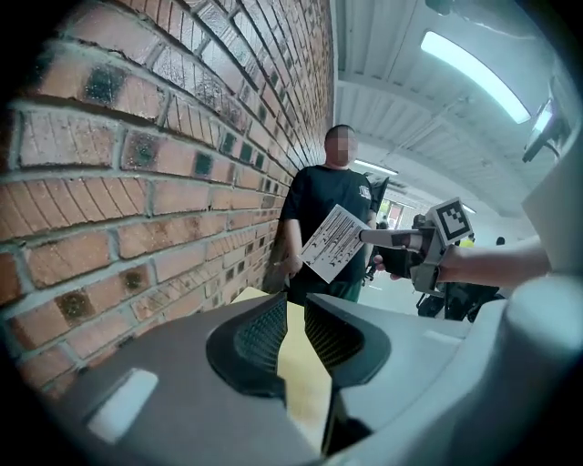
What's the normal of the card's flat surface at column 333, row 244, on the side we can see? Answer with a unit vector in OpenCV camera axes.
x=-0.36, y=-0.05, z=-0.93
